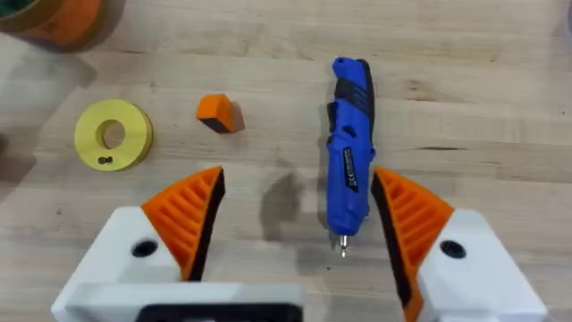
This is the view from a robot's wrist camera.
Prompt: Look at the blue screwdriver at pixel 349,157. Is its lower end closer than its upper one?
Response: yes

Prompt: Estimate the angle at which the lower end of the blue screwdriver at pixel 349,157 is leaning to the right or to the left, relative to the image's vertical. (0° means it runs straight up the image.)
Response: 4° to the left

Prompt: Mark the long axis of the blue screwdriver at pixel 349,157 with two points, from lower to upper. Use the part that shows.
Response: 343,256 and 356,57

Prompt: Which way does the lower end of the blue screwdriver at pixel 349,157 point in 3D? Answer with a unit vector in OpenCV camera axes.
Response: [-0.09, 0.99, -0.13]

